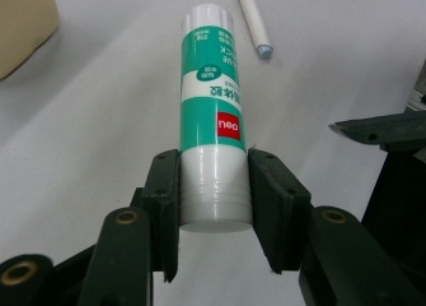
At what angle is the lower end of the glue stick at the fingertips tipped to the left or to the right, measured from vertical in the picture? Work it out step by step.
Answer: Ends: lower (213, 231); upper (208, 4)
Result: 1° to the right
